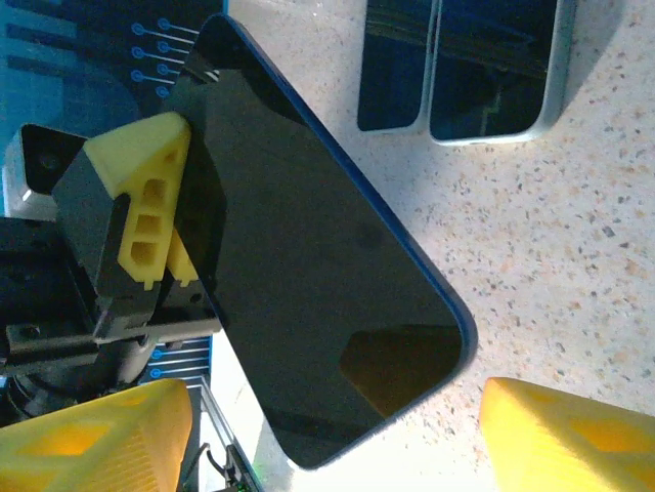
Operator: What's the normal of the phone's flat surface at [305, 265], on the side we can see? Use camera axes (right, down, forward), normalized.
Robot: [-0.68, 0.01, -0.73]
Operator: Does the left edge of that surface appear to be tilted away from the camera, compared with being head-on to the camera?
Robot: Yes
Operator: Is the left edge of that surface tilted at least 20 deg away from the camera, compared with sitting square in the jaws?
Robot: Yes
